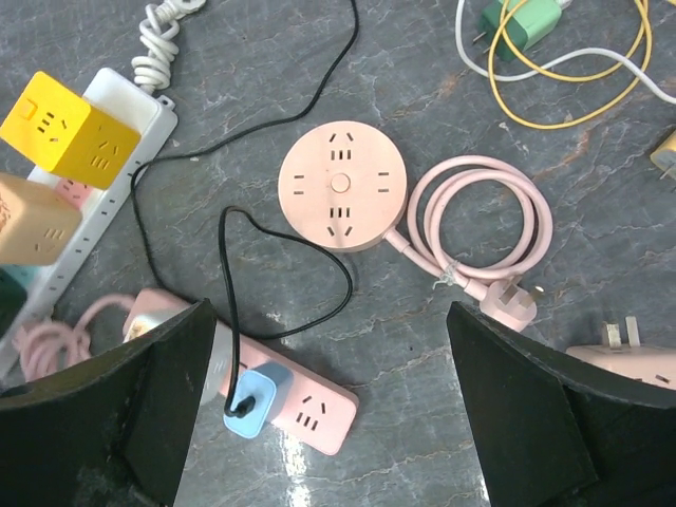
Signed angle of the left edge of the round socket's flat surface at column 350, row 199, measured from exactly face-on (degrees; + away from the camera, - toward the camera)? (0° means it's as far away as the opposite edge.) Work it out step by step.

Normal (right, down, forward): (-0.18, -0.10, -0.98)
Result: 9

